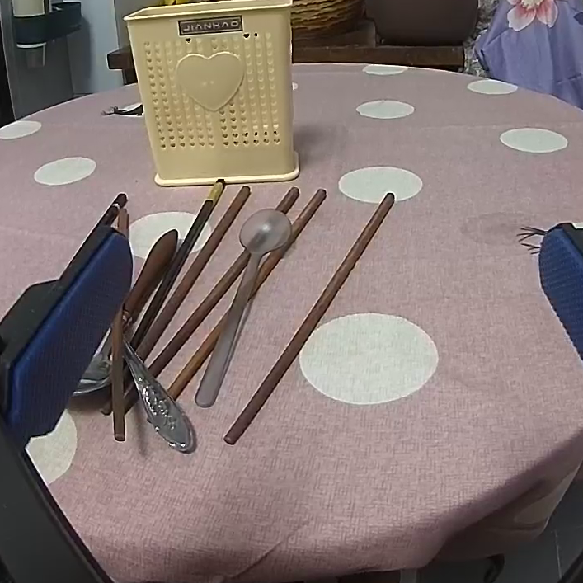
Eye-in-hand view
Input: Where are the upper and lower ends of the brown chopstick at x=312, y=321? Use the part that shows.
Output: x=391, y=193 and x=227, y=442
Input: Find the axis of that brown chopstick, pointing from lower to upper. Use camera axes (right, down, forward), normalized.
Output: x=0.44, y=-0.60, z=0.67
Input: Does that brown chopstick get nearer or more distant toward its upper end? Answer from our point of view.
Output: more distant
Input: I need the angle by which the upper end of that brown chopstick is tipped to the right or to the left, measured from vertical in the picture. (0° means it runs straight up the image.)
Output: 33° right
